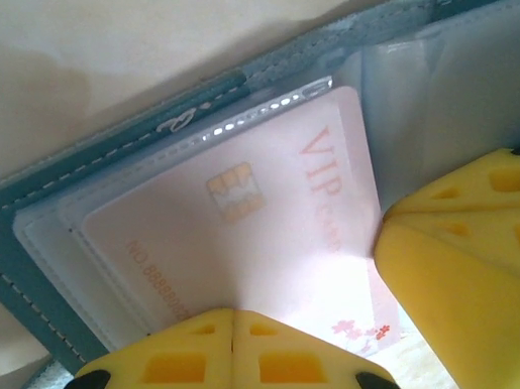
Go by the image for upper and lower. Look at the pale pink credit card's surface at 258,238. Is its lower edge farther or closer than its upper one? farther
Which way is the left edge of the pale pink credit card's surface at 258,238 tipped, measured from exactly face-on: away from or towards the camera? towards
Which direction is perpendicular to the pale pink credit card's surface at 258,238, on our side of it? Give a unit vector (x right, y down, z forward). [0.38, 0.45, -0.81]
